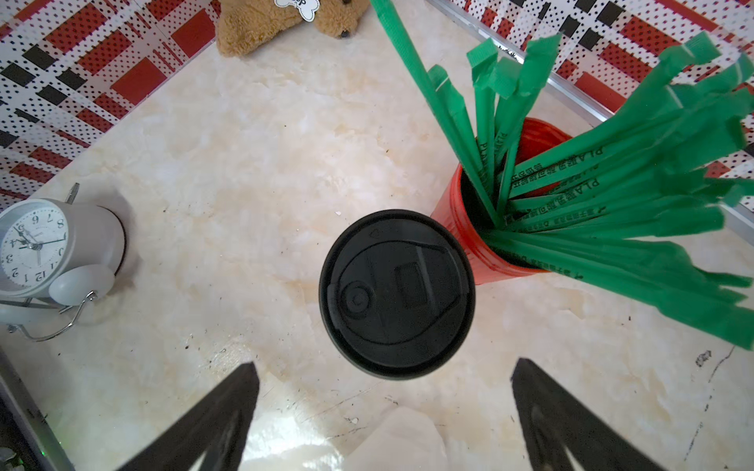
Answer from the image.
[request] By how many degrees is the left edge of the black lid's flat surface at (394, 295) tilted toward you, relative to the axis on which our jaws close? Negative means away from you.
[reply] -3
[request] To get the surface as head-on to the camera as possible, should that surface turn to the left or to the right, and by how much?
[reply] 0 degrees
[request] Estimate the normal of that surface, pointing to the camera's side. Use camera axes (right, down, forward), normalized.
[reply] (-0.07, -0.18, -0.98)
